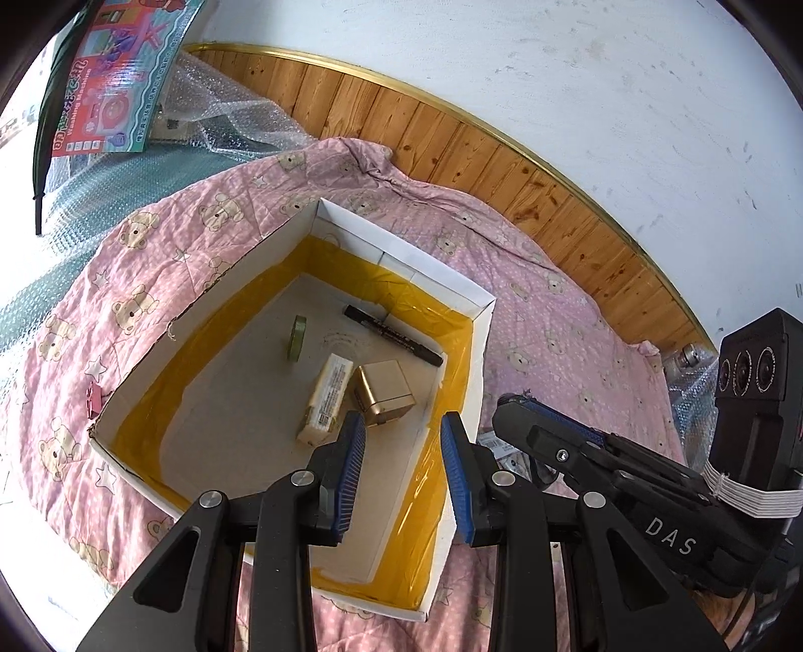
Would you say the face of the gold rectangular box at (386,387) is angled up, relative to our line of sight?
Yes.
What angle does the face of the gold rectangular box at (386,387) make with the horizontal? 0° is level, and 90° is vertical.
0°.
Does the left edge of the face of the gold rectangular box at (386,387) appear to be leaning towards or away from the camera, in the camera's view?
Towards.
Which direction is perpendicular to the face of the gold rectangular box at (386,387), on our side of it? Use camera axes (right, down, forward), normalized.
[0.40, -0.56, -0.72]
